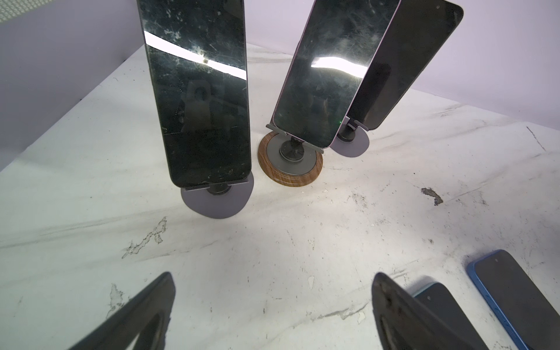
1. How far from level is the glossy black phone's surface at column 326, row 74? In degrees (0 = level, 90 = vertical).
55 degrees.
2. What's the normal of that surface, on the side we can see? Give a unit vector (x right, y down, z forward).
x=-0.18, y=0.29, z=-0.94
